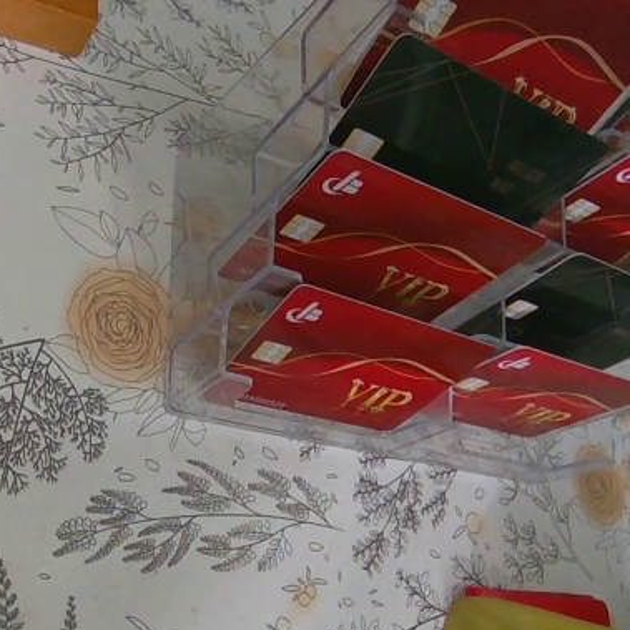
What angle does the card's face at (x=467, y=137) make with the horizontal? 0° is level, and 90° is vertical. 63°
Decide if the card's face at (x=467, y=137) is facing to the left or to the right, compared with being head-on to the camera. to the right
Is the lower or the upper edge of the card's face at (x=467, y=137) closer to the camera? the upper edge
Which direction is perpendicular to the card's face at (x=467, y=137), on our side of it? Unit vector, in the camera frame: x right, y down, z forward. (0.32, 0.68, -0.65)
